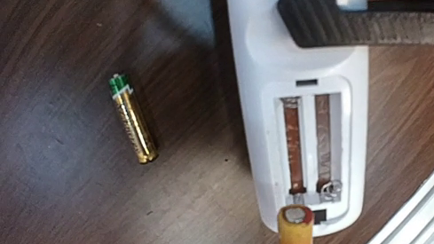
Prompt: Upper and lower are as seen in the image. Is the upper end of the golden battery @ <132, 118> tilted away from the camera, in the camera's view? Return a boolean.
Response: False

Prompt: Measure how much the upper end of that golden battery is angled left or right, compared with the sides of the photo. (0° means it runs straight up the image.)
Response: Left by 22°

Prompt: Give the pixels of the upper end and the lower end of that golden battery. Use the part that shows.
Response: <116, 74> and <151, 161>

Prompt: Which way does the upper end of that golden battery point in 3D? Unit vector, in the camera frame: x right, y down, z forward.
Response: x=-0.30, y=-0.90, z=-0.33

